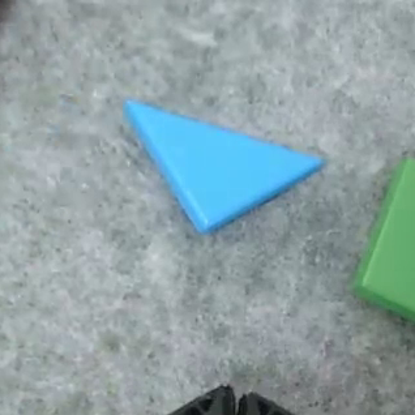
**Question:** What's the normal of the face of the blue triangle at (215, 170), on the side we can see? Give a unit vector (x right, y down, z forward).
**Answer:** [0.11, -0.30, -0.95]

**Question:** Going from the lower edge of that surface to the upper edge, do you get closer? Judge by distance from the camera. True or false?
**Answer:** False.

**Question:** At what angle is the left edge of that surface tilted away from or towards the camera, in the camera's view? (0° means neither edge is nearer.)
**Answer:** 8 degrees towards.

